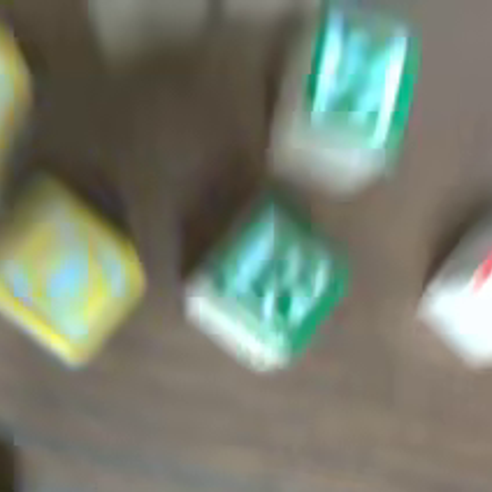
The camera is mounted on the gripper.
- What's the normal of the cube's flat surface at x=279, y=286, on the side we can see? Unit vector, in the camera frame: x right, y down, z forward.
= x=0.27, y=-0.17, z=-0.95
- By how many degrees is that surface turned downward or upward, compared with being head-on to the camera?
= Upward by 7°
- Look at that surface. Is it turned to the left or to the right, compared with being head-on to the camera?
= To the right
